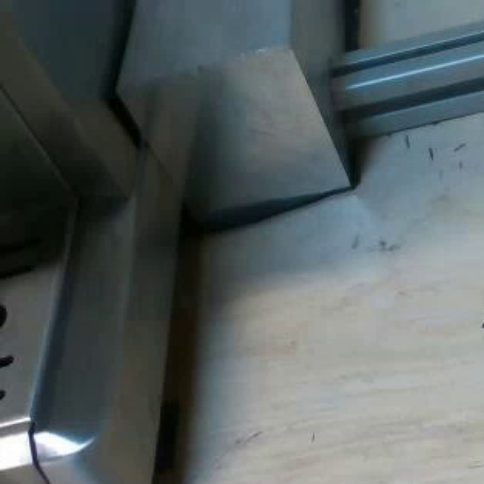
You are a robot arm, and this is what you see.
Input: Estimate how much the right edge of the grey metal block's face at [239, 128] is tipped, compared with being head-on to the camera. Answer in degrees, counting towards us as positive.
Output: 2
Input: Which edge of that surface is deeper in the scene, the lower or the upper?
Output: the lower edge
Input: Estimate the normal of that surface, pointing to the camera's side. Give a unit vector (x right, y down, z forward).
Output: x=-0.03, y=0.68, z=-0.74
